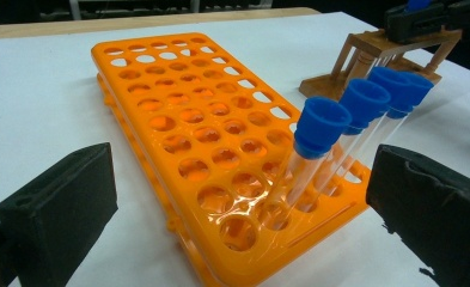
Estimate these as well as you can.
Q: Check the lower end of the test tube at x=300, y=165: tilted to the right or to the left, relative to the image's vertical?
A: To the left
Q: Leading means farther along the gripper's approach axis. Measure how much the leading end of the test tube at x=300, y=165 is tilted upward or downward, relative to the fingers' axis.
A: Downward by 58 degrees
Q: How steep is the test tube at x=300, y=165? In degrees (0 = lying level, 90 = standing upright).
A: 83 degrees
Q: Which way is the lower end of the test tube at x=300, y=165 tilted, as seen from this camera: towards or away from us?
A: Away from us
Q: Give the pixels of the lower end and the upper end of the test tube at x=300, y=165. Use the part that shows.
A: x=268, y=228 and x=333, y=101
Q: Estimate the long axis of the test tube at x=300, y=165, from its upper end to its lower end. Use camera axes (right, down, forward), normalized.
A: x=-0.11, y=0.65, z=0.75
